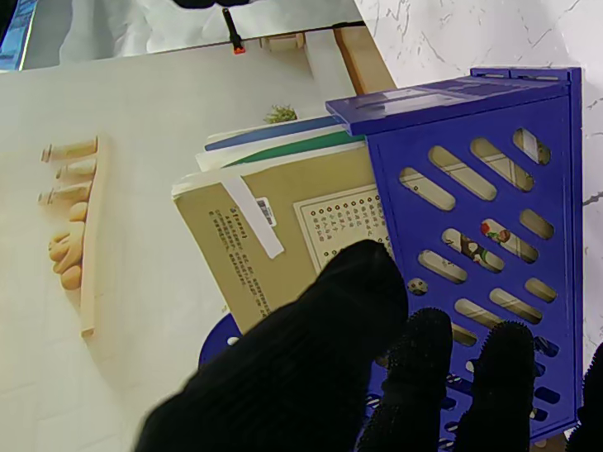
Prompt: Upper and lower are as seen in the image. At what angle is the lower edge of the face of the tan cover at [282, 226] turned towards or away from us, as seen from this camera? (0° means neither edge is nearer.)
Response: 17 deg away from us

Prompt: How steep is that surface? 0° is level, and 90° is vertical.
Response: 90 deg

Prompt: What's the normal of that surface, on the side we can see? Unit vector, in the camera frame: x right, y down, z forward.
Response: x=0.02, y=0.29, z=-0.96

